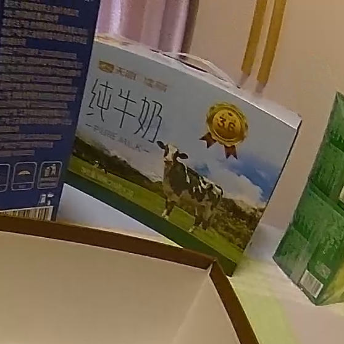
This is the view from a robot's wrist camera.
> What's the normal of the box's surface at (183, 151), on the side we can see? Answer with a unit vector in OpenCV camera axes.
(-0.31, 0.22, -0.92)
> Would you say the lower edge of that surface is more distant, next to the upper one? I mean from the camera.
yep
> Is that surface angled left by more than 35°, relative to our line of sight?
nope
